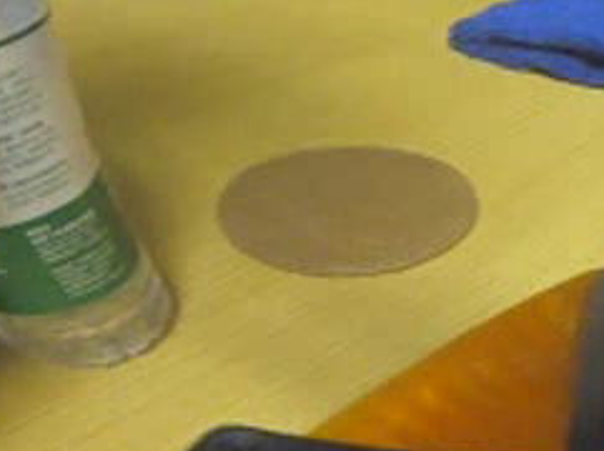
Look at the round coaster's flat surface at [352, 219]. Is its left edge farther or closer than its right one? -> Farther.
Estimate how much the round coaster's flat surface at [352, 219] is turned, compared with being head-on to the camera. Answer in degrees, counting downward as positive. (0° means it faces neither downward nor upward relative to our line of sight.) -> -55
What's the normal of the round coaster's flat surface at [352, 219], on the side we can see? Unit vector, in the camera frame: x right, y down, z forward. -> [-0.17, -0.80, -0.57]
